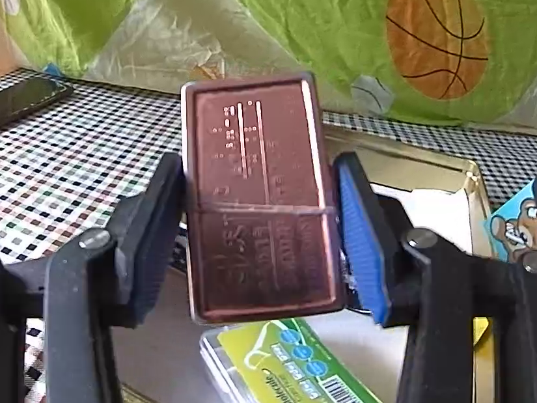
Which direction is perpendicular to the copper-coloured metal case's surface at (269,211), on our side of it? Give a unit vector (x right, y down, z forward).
[0.01, -0.13, -0.99]
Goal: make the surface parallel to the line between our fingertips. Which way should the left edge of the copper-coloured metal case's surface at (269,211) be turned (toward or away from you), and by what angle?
turn it 2° toward me
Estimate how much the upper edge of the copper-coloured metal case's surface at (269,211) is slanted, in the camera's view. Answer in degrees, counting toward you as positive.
-6
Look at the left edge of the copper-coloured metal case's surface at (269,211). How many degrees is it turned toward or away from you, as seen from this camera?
1° toward
